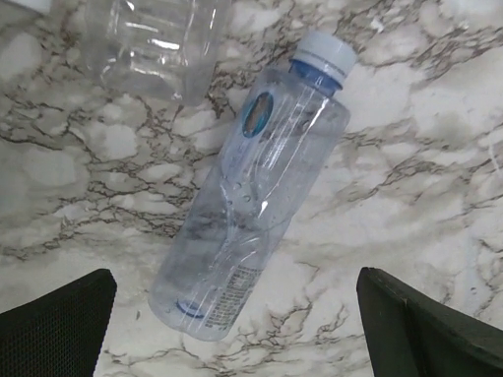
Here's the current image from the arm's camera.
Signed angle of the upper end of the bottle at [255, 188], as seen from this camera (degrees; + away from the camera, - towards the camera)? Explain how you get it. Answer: Ends: upper [338, 39]; lower [176, 330]
Axis, lower to upper (right, down, forward): [0.49, -0.87, -0.02]
Result: -1
